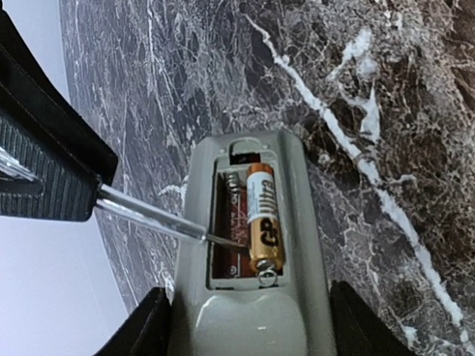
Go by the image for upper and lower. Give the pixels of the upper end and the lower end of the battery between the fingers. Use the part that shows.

[258, 162] and [268, 274]

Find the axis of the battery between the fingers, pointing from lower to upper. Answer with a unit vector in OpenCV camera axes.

(-0.03, -0.78, 0.63)

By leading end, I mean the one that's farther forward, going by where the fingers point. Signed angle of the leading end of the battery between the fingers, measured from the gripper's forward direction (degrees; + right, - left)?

-2

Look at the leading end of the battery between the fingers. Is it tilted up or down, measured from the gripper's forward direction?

Up.

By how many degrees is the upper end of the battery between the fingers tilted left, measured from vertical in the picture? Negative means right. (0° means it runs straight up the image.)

5

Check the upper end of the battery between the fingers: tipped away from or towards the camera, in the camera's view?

Away.

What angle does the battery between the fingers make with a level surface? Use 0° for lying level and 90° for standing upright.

32°.

